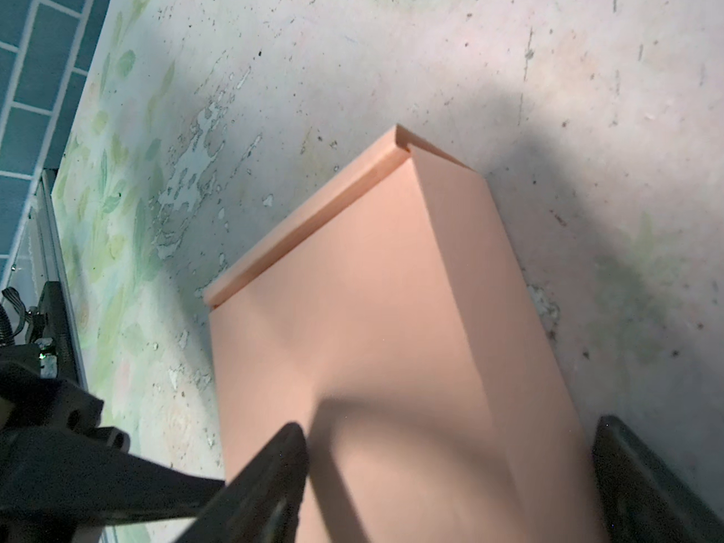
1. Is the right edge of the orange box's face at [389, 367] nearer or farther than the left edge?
Nearer
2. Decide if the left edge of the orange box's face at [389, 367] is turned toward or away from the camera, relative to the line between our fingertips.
Away
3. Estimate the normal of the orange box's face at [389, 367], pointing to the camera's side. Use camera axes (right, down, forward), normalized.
(-0.70, -0.05, -0.71)
